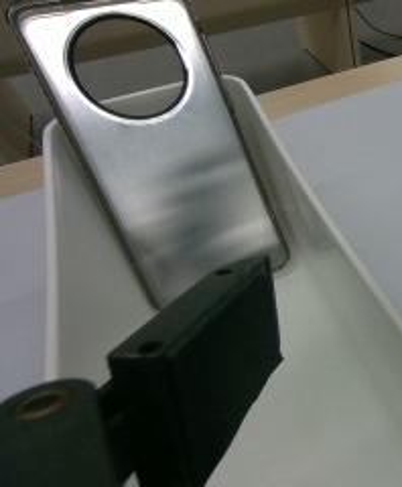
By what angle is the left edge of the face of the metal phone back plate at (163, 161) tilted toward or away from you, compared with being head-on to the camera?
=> away from me by 5°
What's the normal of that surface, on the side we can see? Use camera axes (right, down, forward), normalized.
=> [-0.02, 0.08, -1.00]
